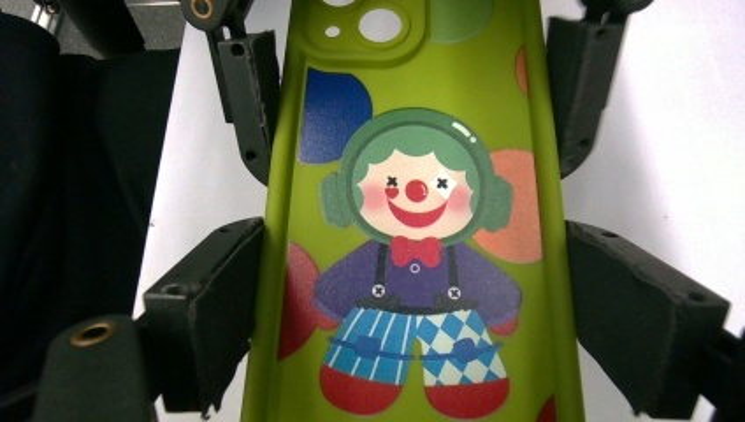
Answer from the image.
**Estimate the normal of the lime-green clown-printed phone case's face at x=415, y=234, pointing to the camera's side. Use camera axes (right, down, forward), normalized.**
x=-0.04, y=-0.21, z=-0.98

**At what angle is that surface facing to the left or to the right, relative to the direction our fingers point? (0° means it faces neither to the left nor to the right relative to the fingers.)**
Left by 3°.

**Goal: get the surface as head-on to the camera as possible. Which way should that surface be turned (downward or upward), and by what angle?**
Turn it down by 9°.

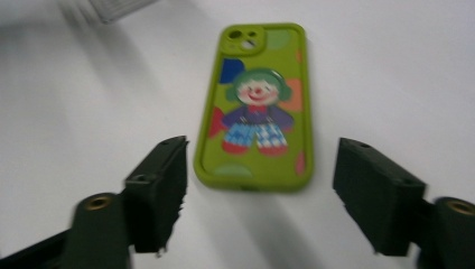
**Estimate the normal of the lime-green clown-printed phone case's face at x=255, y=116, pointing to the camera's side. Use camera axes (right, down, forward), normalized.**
x=-0.12, y=-0.52, z=-0.85

